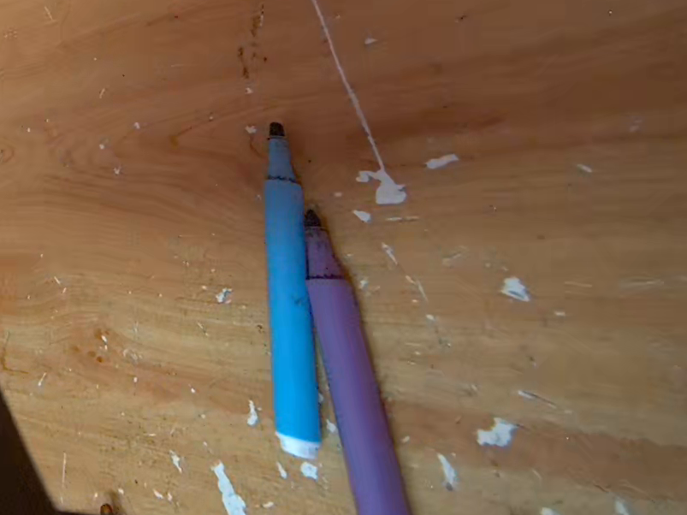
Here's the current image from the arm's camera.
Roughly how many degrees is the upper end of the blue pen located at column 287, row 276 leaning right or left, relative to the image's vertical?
3 degrees left
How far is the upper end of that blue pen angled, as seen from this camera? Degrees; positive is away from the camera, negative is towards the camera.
3
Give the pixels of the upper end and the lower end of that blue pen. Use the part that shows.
column 278, row 122 and column 297, row 456
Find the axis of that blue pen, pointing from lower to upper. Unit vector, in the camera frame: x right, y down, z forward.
x=0.03, y=-1.00, z=0.09
